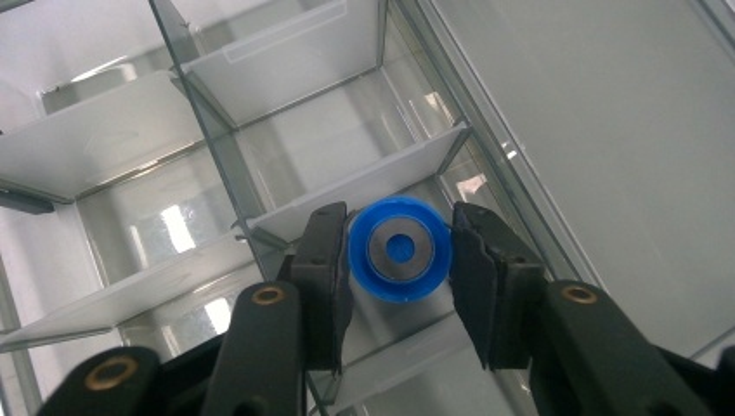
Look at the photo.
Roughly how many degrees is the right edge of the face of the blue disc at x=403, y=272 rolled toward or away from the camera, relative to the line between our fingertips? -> Toward the camera by 3°.
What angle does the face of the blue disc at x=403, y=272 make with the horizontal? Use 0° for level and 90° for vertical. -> 15°.
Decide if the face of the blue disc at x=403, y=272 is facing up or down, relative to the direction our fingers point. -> Up.
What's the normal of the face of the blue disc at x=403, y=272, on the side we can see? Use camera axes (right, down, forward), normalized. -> [-0.05, 0.05, -1.00]
